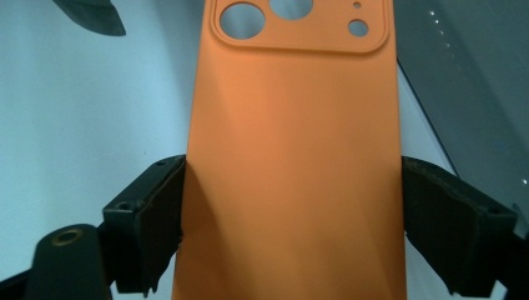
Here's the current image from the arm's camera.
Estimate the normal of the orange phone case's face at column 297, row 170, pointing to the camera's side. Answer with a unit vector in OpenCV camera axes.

(-0.02, -0.17, -0.98)

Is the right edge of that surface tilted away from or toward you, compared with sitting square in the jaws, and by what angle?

2 deg toward

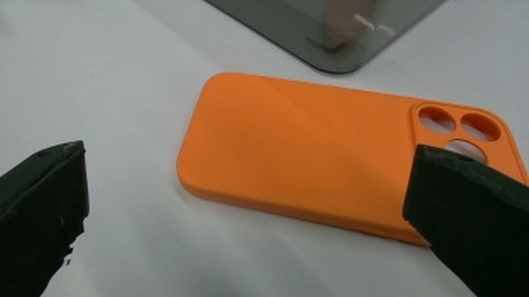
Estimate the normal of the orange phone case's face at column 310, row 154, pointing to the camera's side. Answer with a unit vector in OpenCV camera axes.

(0.09, -0.53, -0.84)

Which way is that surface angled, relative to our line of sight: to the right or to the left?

right

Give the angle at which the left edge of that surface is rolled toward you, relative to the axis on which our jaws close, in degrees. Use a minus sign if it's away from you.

-3

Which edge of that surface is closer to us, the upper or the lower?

lower

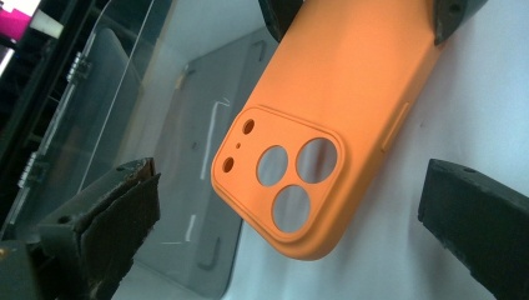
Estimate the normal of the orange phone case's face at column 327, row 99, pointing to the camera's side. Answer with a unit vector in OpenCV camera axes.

(-0.60, -0.39, -0.70)

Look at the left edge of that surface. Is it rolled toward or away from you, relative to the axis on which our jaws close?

away

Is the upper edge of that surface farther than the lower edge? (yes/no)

yes

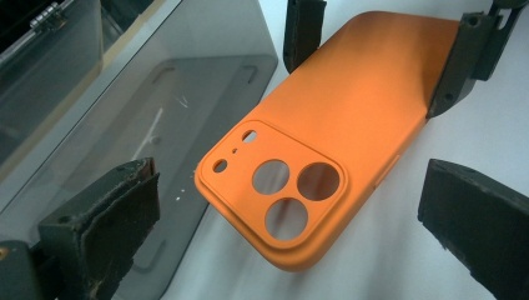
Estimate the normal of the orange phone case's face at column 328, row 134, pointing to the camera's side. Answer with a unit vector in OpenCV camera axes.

(-0.28, -0.59, -0.76)

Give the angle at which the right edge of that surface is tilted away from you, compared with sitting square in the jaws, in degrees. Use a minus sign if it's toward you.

-16

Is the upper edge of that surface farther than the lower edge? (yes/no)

yes

